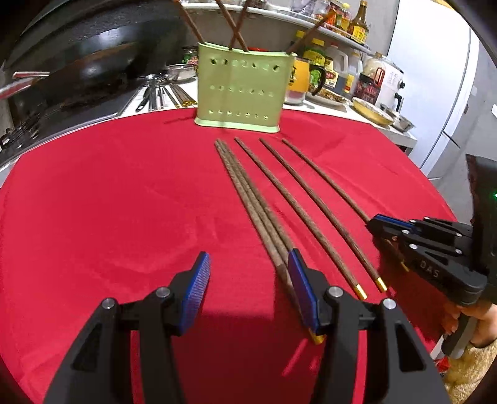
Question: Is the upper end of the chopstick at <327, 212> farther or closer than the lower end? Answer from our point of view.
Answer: Farther.

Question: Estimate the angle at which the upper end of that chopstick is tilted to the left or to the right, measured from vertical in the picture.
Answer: To the left by 39 degrees.

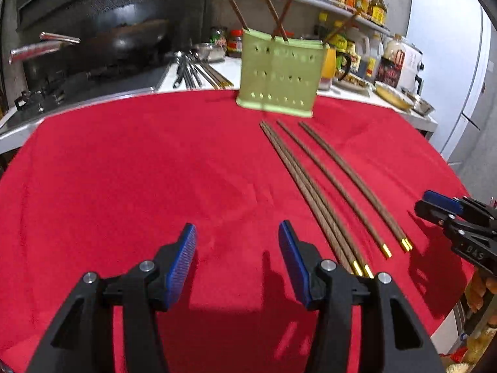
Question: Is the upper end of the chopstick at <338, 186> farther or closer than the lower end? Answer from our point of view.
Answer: Farther.

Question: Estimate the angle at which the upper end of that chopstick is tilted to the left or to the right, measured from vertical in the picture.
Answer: To the left by 39 degrees.

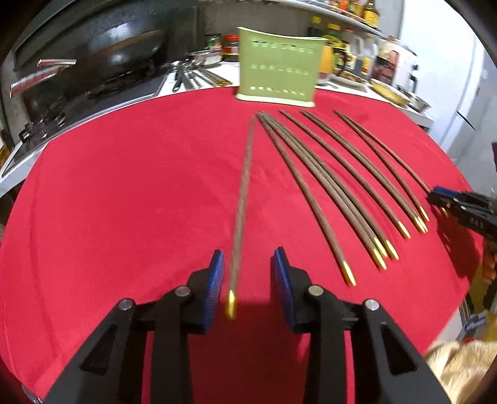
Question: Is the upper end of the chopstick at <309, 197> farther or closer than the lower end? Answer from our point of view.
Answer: Farther.

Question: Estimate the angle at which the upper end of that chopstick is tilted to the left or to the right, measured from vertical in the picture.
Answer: To the left by 29 degrees.

